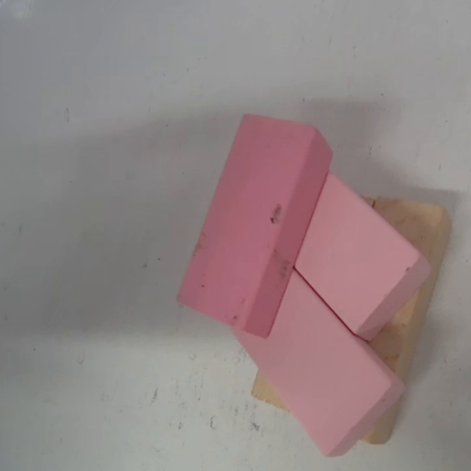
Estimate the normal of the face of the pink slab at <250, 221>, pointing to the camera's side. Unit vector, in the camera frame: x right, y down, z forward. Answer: [-0.55, -0.33, -0.77]
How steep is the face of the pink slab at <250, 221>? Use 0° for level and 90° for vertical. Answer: 1°
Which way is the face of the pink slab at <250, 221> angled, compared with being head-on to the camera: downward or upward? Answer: up
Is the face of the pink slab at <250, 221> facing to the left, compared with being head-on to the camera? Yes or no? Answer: yes
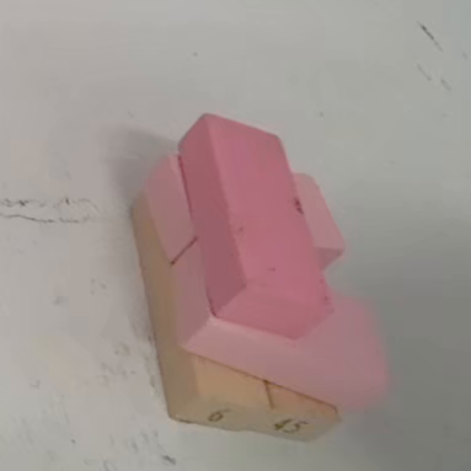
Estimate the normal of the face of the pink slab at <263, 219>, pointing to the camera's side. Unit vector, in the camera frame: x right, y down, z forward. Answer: [0.59, -0.56, -0.58]
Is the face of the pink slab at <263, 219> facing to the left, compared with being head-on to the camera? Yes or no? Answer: no
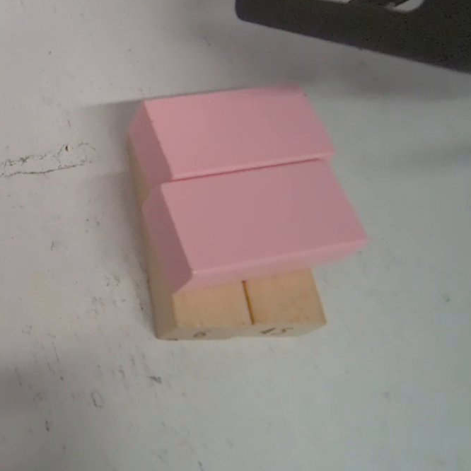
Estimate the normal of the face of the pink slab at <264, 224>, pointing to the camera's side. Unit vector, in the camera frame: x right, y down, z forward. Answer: [0.51, -0.42, -0.75]
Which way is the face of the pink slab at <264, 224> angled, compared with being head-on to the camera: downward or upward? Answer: up
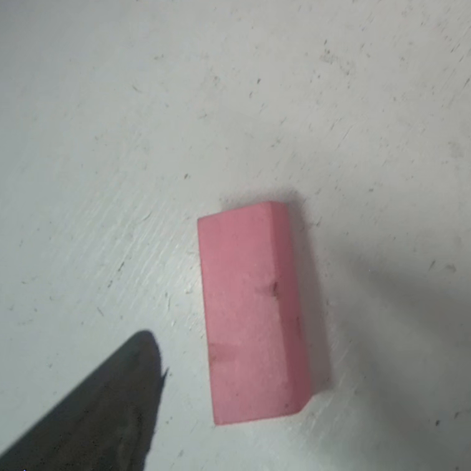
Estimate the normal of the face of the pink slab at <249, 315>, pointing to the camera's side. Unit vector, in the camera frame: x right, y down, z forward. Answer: [-0.42, 0.01, -0.91]
